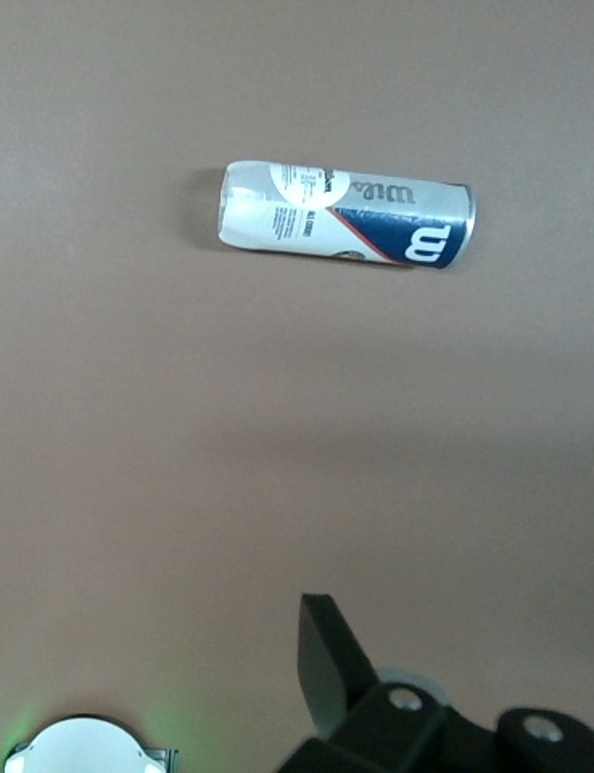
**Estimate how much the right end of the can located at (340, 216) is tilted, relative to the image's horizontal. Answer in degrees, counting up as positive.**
-7

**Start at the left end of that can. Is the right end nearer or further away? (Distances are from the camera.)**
Further away.

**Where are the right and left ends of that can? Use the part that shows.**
(472, 232) and (219, 201)

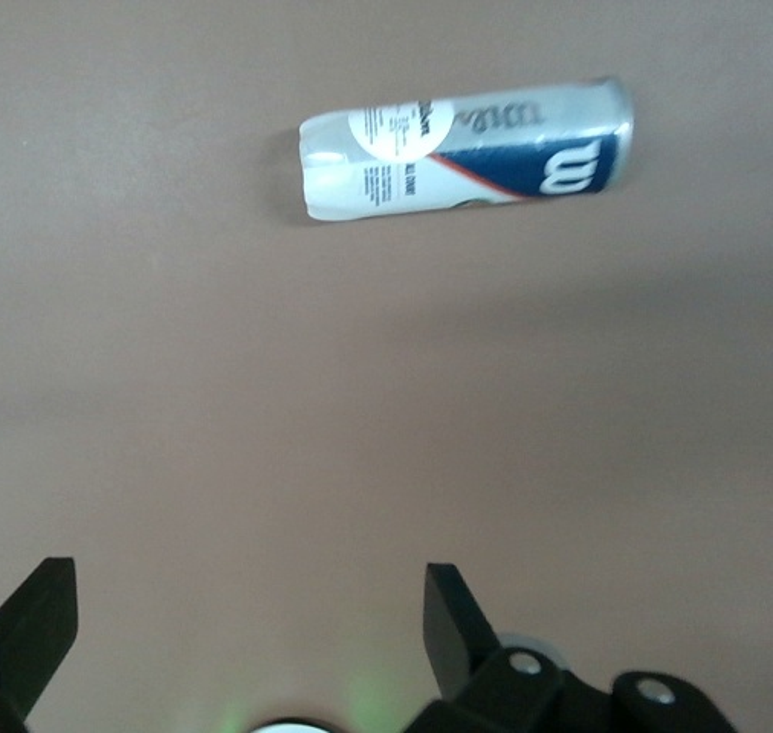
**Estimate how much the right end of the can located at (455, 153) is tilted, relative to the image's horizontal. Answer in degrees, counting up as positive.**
8

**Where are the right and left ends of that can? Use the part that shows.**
(632, 129) and (302, 174)

